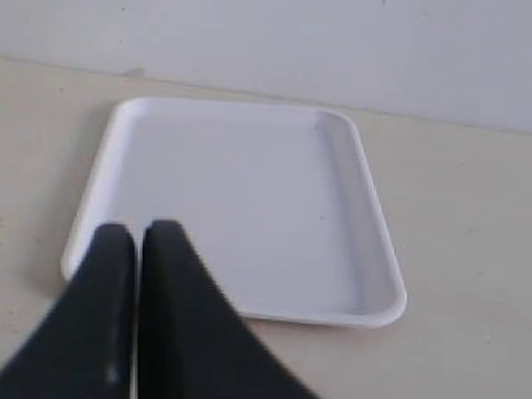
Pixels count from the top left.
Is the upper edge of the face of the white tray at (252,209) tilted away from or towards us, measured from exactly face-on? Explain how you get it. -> Normal (right, down, forward): (0.09, -0.84, -0.53)
Result: Away from us
